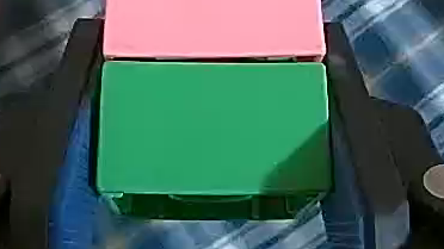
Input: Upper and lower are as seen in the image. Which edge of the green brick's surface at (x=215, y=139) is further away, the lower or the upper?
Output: the upper edge
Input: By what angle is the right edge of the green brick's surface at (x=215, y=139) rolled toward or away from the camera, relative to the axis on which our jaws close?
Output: toward the camera by 3°
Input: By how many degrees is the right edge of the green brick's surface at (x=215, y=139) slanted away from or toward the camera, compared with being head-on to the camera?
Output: toward the camera by 2°
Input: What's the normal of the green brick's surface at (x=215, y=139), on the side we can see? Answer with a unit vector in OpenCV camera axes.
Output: (-0.02, -0.24, -0.97)
